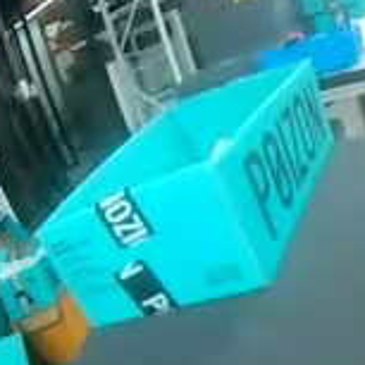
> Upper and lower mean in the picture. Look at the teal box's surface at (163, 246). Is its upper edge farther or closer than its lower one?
closer
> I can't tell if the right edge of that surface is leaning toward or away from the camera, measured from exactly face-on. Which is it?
toward the camera
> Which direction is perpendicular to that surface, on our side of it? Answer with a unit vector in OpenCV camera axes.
(-0.38, 0.46, -0.80)
